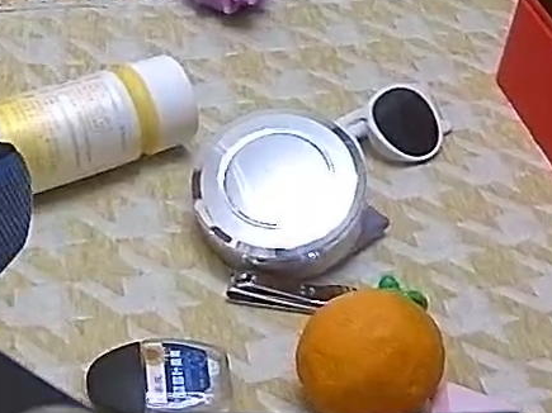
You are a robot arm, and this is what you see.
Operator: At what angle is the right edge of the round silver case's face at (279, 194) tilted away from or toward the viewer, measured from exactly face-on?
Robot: 3° toward.
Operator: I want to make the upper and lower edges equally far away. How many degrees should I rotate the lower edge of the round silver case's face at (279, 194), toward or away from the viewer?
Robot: Turn it 25° away from the viewer.
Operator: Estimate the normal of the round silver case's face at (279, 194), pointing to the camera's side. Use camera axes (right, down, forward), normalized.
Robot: [-0.04, -0.42, -0.91]
